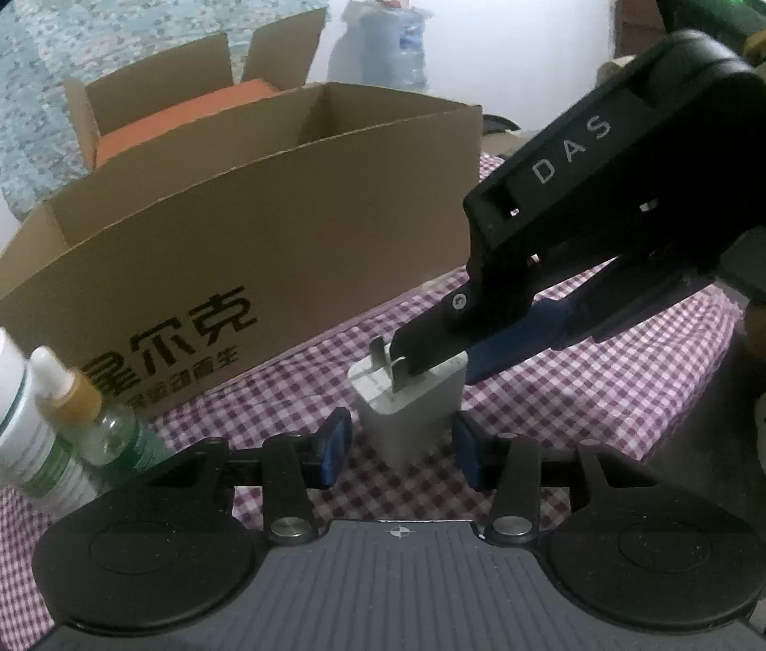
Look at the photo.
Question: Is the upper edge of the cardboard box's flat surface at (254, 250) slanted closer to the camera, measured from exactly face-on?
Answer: Yes.

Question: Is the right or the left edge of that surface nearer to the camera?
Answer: The left edge.

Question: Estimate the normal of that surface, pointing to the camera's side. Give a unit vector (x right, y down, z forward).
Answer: x=0.54, y=0.58, z=-0.61

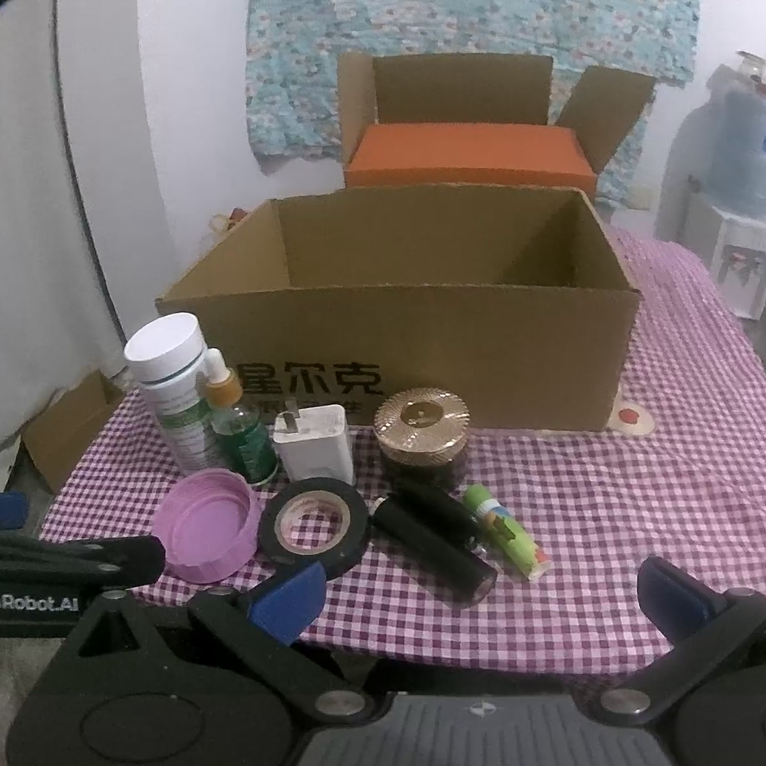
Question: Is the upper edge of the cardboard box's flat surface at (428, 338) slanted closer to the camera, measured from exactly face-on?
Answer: Yes.

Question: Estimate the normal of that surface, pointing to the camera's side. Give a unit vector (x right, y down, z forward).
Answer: x=-0.17, y=0.64, z=-0.75

